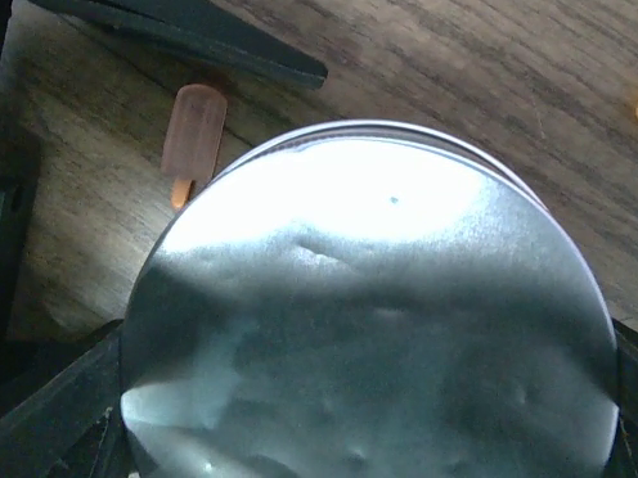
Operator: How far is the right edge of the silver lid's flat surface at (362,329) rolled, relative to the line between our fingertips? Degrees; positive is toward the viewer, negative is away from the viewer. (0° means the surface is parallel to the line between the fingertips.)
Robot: 3
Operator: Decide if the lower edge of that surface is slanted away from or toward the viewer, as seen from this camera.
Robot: Away.
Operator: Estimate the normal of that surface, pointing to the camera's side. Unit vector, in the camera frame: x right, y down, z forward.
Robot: x=-0.13, y=0.24, z=-0.96
